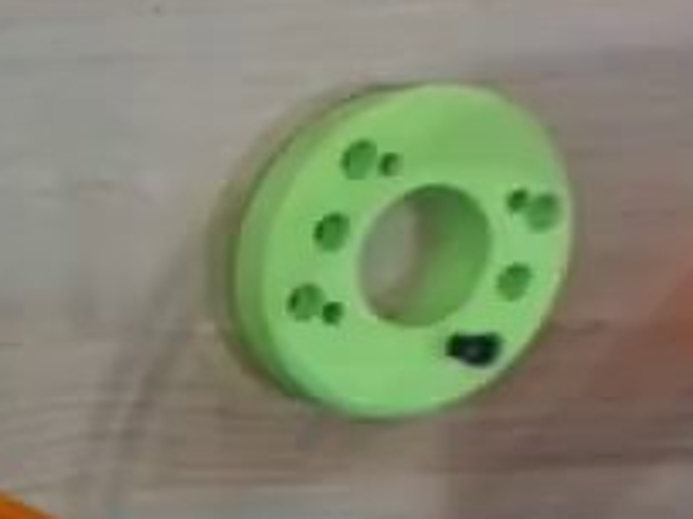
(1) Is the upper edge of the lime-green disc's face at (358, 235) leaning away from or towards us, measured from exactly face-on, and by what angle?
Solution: towards by 2°
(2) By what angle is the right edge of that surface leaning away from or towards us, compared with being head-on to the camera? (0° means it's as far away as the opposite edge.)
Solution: away by 34°
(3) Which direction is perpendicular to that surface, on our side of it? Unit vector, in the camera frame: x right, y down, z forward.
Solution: x=0.55, y=0.04, z=-0.84
